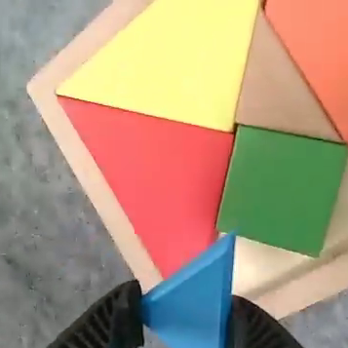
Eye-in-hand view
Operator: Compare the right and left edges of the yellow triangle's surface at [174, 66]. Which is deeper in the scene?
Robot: The left edge.
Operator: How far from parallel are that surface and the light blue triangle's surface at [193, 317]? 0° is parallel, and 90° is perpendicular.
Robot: 9°.
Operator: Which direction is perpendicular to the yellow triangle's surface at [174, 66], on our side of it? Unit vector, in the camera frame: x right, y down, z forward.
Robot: x=-0.41, y=0.13, z=-0.91
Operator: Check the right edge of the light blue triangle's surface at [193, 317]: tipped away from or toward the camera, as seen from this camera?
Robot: Toward the camera.
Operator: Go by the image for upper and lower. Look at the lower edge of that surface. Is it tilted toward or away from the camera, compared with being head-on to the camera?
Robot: Away from the camera.
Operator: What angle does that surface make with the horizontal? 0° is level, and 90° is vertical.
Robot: 15°.
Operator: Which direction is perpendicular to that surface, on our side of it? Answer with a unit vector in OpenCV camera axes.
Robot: x=-0.29, y=0.22, z=-0.93
